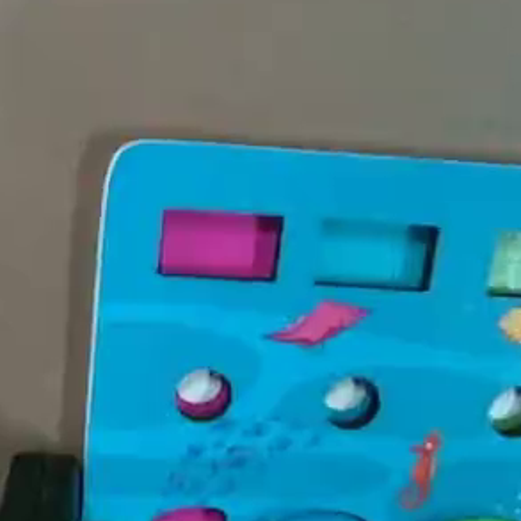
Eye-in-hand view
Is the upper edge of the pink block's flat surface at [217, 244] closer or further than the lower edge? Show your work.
Normal (right, down, forward): (0.27, 0.21, -0.94)
Result: Closer
